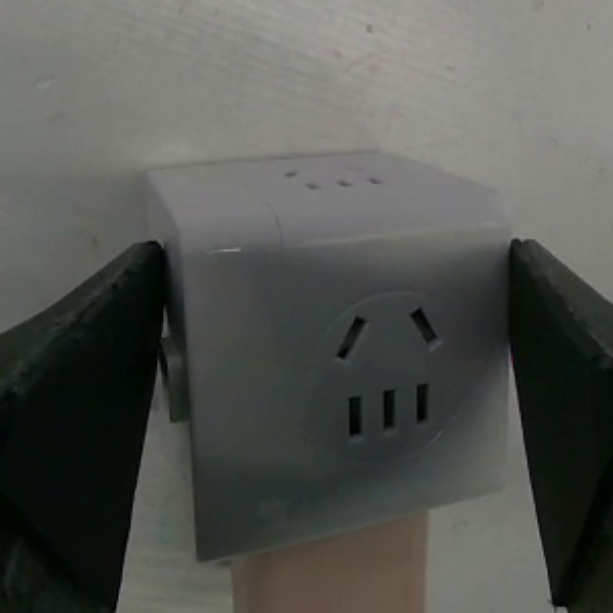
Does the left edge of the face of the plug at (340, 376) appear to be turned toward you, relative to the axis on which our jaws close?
yes
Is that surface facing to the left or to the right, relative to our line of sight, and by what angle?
20° right
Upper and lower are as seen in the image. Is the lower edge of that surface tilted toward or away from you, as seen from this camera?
away
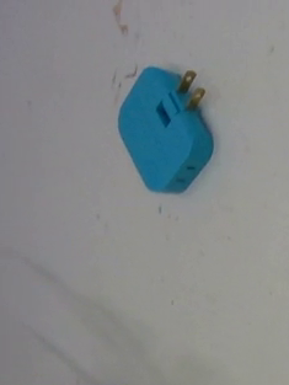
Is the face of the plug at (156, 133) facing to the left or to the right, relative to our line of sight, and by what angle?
54° left
